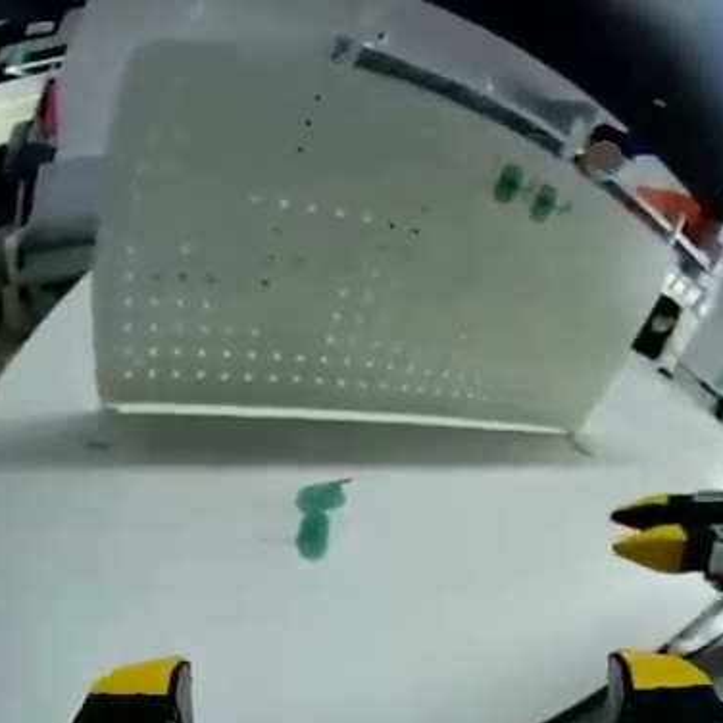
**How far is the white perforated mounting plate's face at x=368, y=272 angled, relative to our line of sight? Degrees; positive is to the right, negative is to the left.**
17

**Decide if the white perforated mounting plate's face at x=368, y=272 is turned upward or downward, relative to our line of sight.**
downward

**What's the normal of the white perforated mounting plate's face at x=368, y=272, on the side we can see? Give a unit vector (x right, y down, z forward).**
[0.28, 0.50, -0.82]

